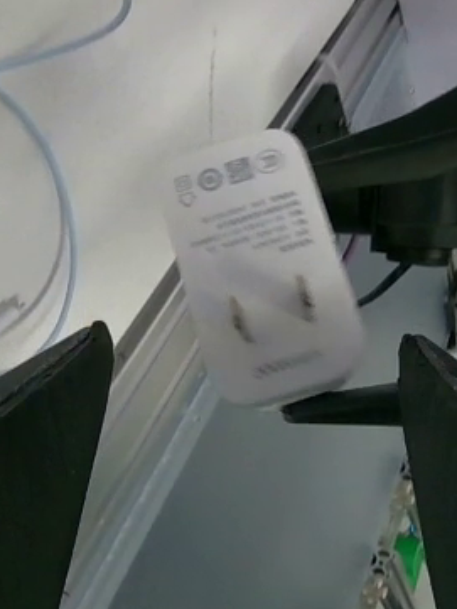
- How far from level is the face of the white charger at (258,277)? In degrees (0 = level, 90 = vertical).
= 63°
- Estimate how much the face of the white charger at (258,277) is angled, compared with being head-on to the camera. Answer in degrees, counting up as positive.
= 13
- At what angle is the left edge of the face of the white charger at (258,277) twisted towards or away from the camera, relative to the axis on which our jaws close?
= Towards the camera by 1°
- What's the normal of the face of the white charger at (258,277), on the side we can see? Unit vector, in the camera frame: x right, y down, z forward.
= (-0.06, -0.18, -0.98)
